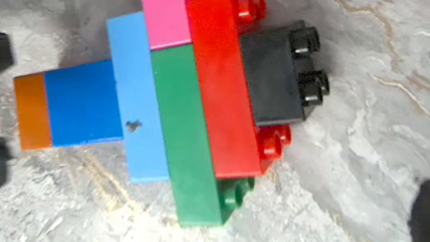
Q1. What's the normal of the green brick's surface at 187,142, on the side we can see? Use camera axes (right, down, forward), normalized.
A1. (-0.40, 0.24, -0.89)

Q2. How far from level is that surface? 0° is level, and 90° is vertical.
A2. 2°

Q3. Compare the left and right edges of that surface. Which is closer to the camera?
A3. the right edge

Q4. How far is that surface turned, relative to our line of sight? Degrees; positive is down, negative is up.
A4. 18

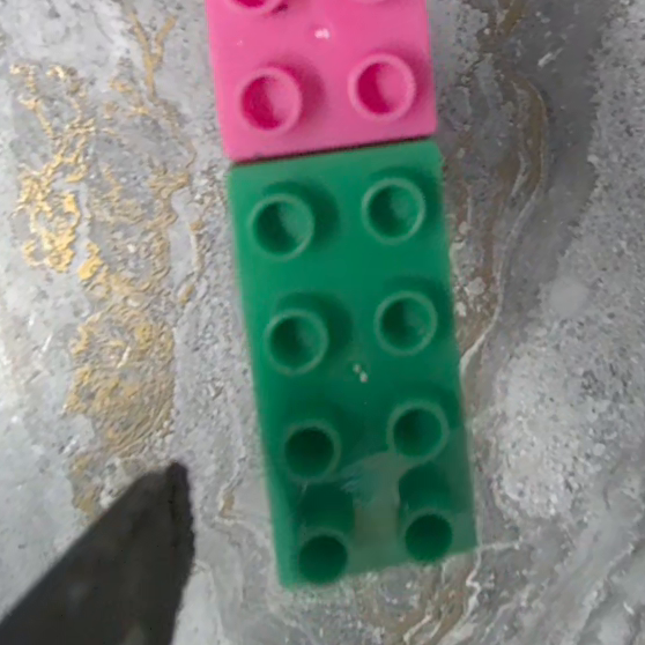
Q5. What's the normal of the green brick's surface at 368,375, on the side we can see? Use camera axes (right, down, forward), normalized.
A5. (0.01, 0.39, -0.92)

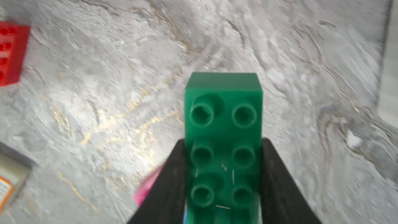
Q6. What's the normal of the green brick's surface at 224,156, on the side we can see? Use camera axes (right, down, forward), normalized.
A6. (-0.11, 0.40, -0.91)

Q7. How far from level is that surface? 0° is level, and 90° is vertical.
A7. 8°

